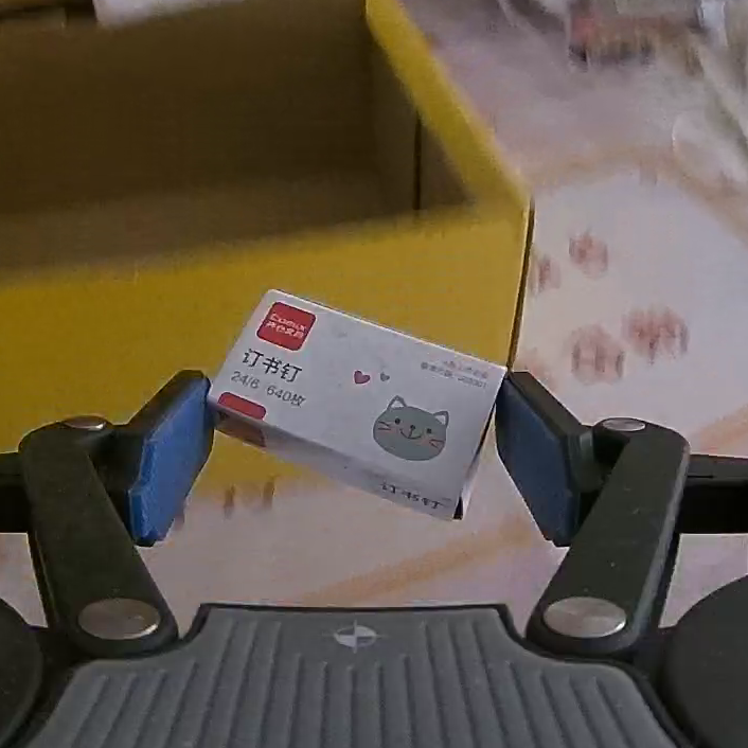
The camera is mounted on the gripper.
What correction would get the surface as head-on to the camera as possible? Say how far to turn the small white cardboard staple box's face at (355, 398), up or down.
turn it 22 deg down

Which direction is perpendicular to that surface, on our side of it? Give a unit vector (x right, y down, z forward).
x=-0.01, y=-0.40, z=-0.91

